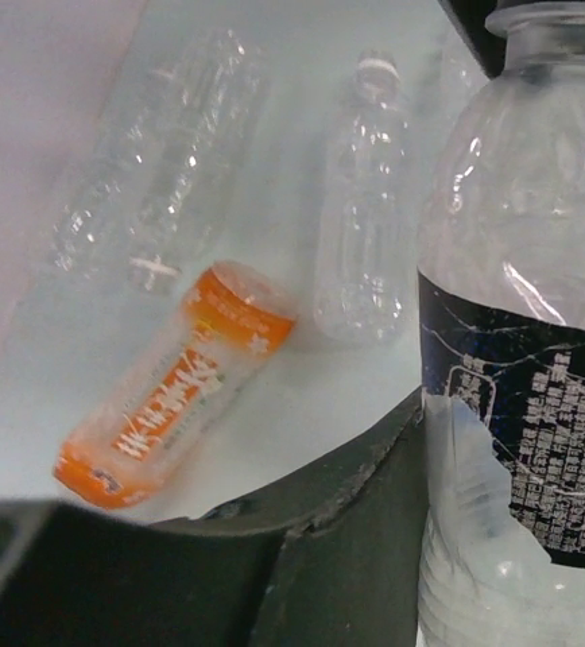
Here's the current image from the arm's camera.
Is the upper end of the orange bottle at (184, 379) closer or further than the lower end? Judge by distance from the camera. Closer.
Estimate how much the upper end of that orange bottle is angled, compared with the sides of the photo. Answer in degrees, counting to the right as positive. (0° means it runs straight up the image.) 38
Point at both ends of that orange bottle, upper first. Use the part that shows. (264, 276) and (88, 501)
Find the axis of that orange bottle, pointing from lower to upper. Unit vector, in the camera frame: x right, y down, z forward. (0.56, -0.78, -0.29)
